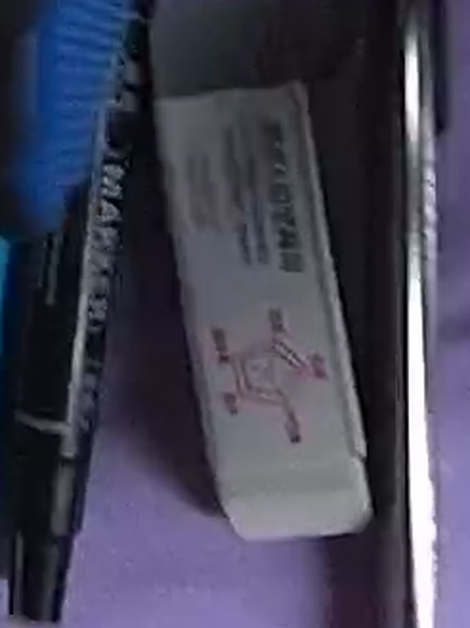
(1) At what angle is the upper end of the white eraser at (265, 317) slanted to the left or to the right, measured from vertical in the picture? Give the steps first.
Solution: Ends: upper (222, 91); lower (314, 538)
Result: to the left by 12 degrees
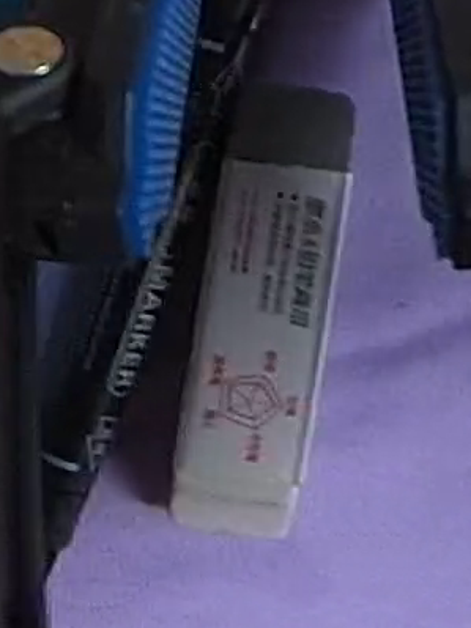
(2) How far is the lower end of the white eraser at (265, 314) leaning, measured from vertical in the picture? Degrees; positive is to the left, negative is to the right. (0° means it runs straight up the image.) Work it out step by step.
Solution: Ends: lower (223, 534); upper (305, 87)
Result: 10
